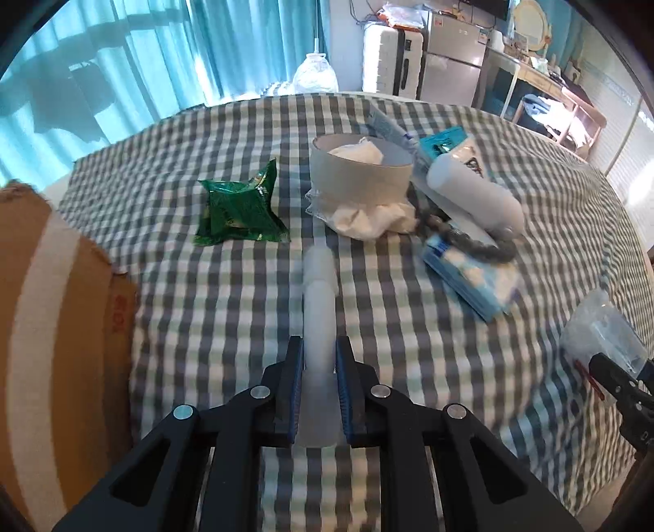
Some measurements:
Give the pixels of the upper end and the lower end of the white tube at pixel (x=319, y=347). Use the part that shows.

(x=317, y=246) and (x=321, y=447)

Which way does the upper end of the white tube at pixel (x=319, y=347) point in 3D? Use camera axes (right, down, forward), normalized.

[-0.04, -0.85, 0.53]

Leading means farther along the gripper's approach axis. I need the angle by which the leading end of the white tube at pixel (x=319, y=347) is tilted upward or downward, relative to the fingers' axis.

Up by 46°.

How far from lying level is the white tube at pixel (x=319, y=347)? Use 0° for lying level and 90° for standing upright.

8°.

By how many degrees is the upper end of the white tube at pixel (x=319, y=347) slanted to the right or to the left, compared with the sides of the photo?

Left by 1°.

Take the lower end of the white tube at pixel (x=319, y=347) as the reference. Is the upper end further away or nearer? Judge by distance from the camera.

Further away.

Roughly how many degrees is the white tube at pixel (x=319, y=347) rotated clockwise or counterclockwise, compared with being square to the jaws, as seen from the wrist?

CCW by 1°.

